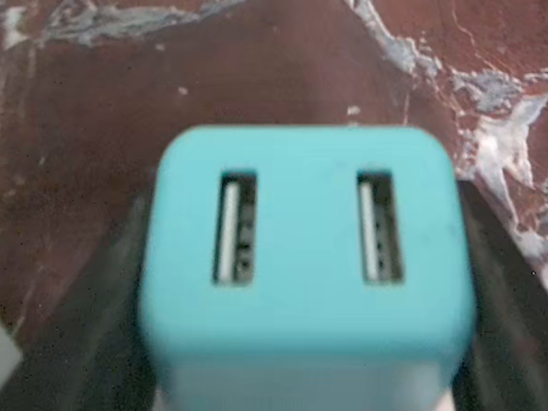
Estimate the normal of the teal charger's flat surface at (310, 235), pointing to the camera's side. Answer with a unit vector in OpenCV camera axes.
[-0.01, -0.35, -0.94]
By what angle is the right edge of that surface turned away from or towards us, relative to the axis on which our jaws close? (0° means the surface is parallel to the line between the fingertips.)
Away by 2 deg
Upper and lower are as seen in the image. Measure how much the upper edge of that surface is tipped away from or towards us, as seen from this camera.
Away by 19 deg
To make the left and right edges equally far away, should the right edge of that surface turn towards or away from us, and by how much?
Turn it towards us by 2 deg
